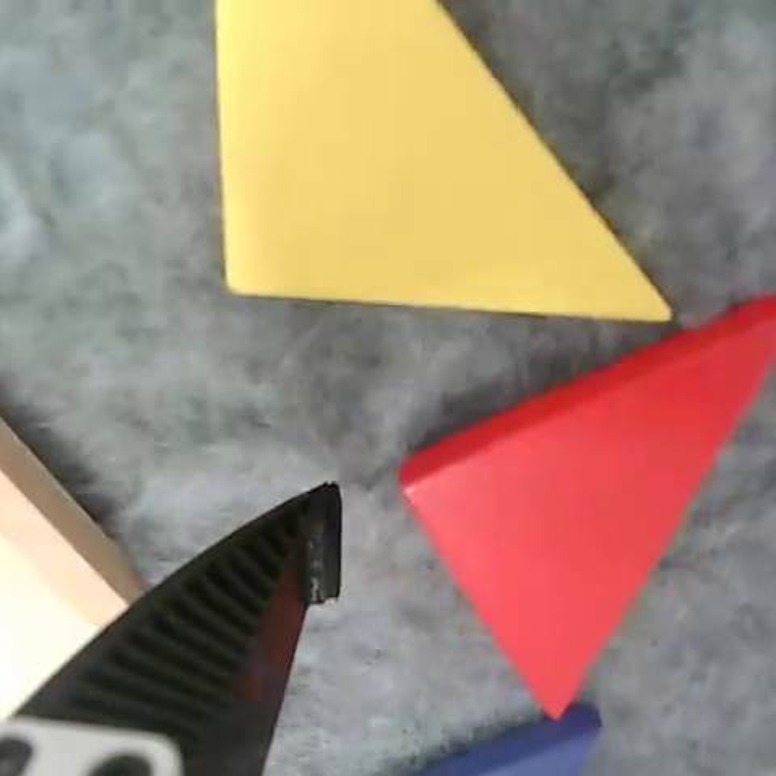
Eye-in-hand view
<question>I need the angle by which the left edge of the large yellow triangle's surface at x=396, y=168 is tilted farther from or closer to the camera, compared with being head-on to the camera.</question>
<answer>0 deg</answer>
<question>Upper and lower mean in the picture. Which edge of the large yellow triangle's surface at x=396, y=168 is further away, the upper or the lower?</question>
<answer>lower</answer>
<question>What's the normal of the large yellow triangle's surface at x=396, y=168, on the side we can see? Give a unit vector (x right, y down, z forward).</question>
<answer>(-0.01, 0.43, -0.90)</answer>
